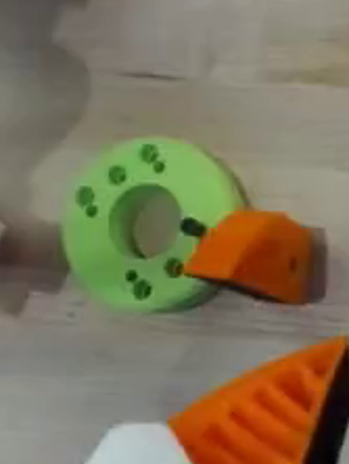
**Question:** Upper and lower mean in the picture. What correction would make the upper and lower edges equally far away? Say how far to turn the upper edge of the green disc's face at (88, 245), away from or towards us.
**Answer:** turn it 13 deg towards us

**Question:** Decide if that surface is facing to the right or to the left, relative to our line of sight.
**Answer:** to the left

